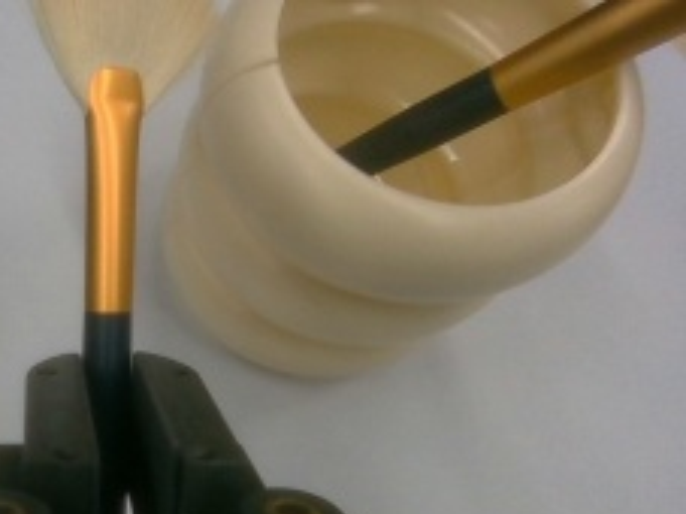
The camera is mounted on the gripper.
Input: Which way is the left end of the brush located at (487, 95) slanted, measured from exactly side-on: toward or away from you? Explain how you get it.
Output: Ends: left (343, 161); right (685, 3)
Axis, right to left (right, down, forward): [-0.87, 0.30, 0.39]
Result: Away
